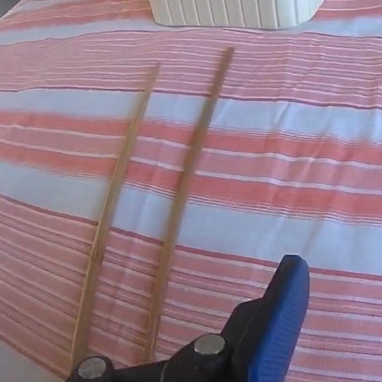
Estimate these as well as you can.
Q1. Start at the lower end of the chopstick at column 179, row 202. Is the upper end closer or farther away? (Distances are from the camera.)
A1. farther away

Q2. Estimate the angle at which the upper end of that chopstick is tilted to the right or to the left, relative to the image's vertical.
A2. right by 15 degrees

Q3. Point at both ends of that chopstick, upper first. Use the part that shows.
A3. column 231, row 47 and column 147, row 363

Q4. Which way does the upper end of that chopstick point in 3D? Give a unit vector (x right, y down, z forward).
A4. [0.22, -0.78, 0.58]

